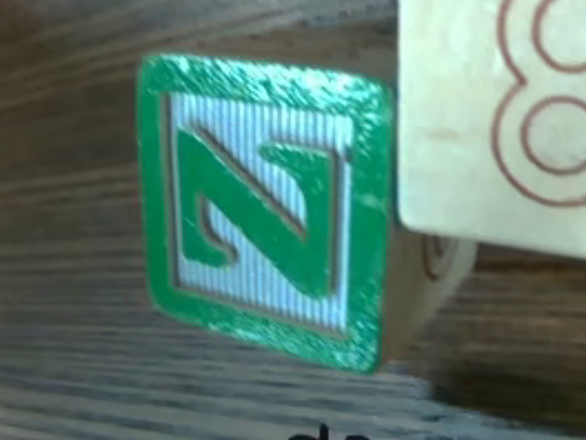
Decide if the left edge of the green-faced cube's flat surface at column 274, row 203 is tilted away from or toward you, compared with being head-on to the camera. Away
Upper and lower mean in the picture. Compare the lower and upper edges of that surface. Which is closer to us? Upper
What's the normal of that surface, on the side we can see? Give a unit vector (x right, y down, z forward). (-0.54, 0.32, -0.77)
